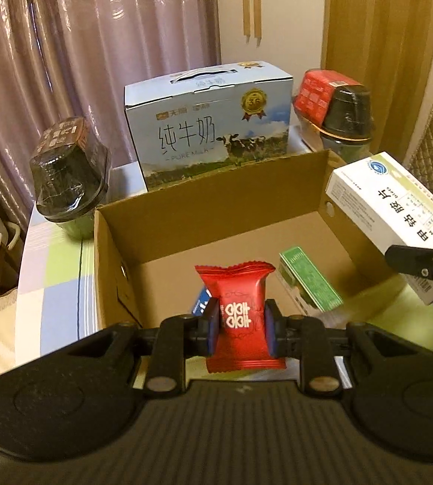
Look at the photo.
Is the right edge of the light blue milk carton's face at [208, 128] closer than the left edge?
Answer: no
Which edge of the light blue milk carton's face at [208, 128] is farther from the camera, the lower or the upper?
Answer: the lower edge
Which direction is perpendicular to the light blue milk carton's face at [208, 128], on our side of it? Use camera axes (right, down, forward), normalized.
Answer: [0.31, 0.71, -0.63]
